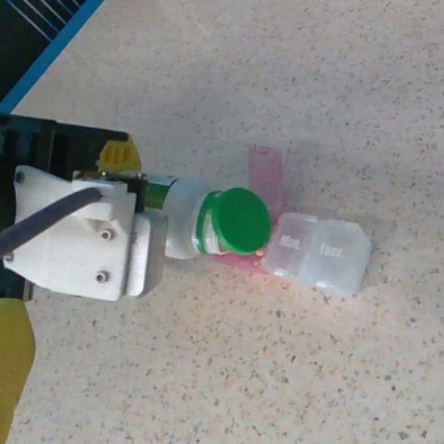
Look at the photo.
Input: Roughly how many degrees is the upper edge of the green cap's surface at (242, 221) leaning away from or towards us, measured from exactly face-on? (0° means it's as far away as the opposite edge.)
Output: away from us by 2°
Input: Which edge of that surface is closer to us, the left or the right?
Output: the left edge
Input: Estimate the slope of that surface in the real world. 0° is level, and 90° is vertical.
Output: 70°
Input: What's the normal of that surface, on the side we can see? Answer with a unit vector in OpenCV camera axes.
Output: [0.51, -0.02, -0.86]
